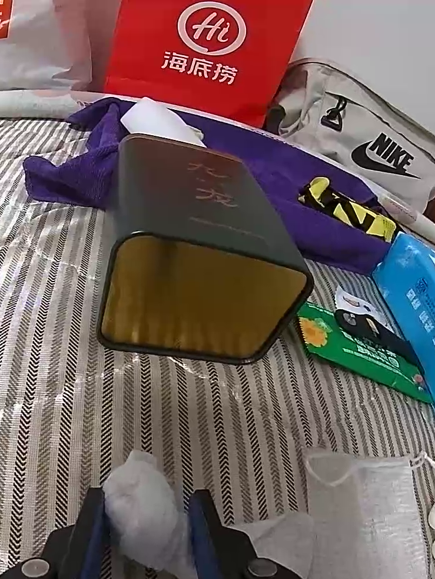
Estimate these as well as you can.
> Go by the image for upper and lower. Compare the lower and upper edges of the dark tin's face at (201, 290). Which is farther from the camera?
the lower edge
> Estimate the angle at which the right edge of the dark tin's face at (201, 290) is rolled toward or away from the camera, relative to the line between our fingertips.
away from the camera by 2 degrees
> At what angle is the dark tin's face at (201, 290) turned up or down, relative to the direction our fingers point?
down by 46 degrees
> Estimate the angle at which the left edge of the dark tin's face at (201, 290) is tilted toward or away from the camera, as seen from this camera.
toward the camera by 10 degrees
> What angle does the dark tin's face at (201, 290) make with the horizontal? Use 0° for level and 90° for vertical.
89 degrees
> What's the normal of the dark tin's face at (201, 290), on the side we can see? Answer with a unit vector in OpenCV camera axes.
x=0.16, y=0.67, z=-0.72
